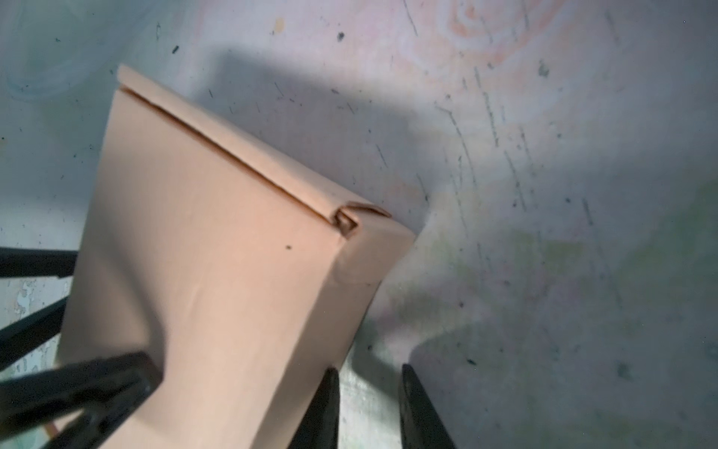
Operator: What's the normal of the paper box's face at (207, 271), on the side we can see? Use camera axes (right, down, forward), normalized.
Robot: [-0.38, -0.03, -0.93]
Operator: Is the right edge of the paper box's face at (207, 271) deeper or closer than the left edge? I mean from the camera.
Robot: Closer.
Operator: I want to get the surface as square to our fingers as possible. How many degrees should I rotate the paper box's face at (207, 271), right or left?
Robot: Turn it 24° right.
